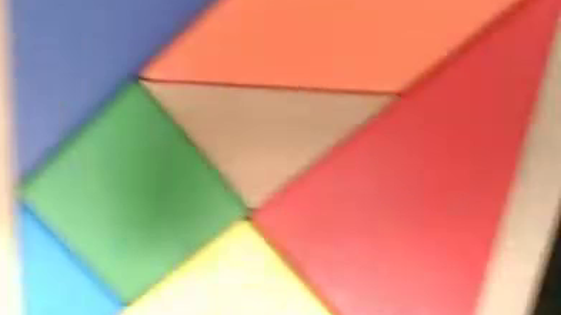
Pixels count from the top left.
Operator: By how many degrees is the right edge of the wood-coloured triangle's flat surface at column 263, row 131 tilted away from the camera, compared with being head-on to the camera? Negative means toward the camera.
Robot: 7
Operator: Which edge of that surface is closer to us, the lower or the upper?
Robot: the upper edge
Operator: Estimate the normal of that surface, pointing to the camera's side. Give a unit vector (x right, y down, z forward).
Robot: x=0.13, y=0.26, z=-0.96
